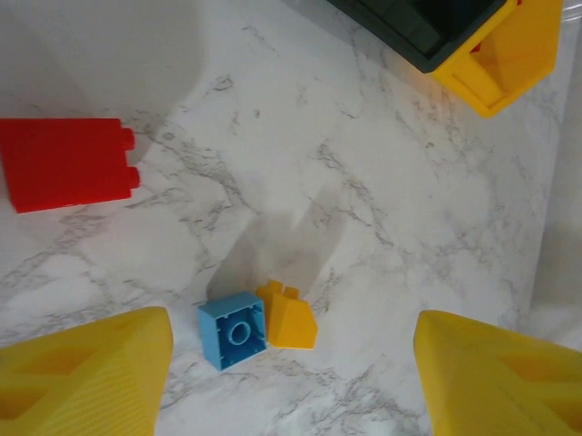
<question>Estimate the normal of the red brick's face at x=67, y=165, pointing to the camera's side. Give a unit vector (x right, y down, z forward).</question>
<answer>x=0.64, y=0.09, z=-0.76</answer>
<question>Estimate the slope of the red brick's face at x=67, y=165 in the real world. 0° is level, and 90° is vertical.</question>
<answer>1 degree</answer>
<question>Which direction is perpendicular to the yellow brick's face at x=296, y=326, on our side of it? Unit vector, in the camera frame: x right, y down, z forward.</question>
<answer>x=0.62, y=0.09, z=-0.78</answer>
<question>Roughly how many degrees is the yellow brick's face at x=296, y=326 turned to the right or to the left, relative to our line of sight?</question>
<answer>to the right by 41 degrees</answer>
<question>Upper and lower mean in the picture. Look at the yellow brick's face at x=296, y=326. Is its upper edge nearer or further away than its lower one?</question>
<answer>nearer</answer>
